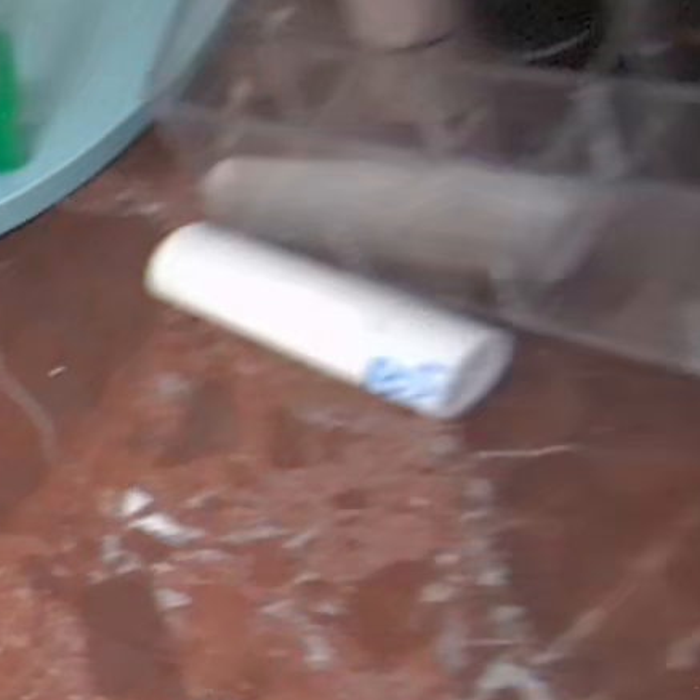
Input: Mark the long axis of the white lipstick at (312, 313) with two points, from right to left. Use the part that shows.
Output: (493, 389) and (156, 247)
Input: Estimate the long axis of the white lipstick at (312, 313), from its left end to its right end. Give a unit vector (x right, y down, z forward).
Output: [0.80, 0.45, -0.39]
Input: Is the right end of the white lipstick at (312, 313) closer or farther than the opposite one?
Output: closer
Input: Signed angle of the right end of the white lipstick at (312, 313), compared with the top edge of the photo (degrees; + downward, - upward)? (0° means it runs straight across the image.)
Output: 23
